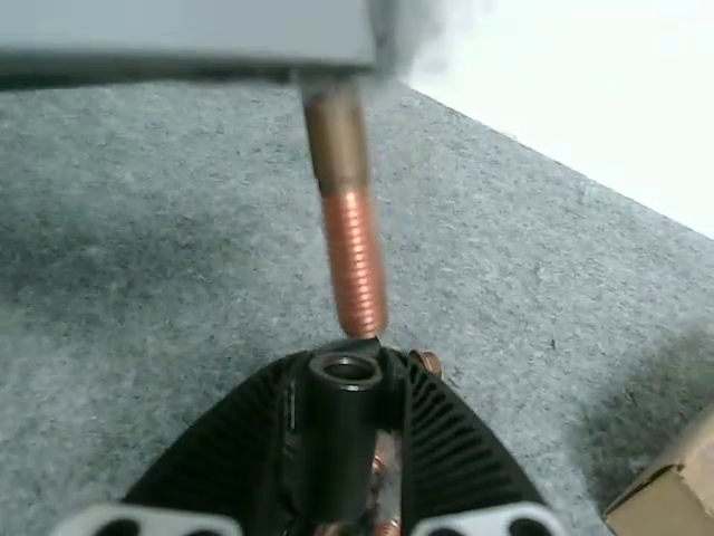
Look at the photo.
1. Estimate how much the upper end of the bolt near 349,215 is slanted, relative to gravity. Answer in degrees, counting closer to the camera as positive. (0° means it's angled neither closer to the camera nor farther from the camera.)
-28
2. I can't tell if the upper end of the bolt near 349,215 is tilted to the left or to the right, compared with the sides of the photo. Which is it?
To the left.
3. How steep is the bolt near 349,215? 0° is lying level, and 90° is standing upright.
55 degrees.
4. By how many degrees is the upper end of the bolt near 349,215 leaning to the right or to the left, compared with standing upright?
24 degrees to the left.
